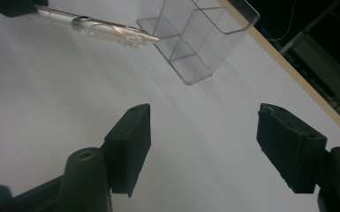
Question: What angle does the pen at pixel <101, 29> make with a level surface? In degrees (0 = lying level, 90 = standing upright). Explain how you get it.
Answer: Ends: right <158, 43>; left <26, 9>
Axis, left to right (right, down, forward): (0.98, 0.22, 0.05)
Up: (0.34, -0.51, -0.79)
Result: 11°

